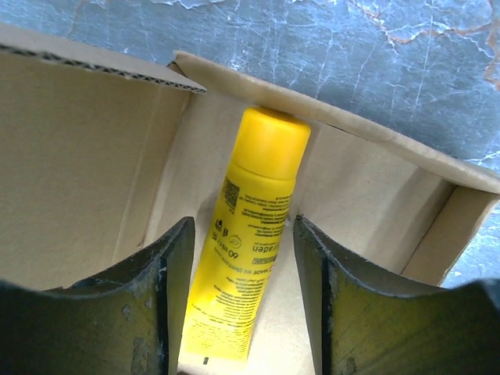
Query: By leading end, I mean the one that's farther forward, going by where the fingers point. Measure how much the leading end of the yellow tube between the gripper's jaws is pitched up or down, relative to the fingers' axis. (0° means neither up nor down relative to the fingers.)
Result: 58° up
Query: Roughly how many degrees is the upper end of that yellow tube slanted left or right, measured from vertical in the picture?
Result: 16° right
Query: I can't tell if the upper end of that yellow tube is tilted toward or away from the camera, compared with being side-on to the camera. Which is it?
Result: toward
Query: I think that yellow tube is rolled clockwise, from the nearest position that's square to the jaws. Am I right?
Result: yes
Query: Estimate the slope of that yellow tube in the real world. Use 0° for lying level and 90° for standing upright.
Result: 0°
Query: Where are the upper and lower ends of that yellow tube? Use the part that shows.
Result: (279, 112) and (205, 365)
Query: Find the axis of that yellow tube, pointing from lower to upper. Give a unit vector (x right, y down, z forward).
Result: x=0.26, y=-0.92, z=-0.31
